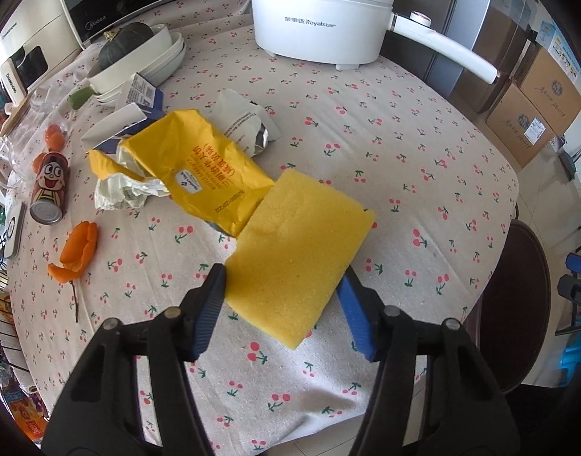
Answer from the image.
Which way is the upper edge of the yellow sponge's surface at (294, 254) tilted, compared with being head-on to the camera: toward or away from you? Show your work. Normal (right, down, forward): (-0.09, -0.28, -0.96)
Result: away from me
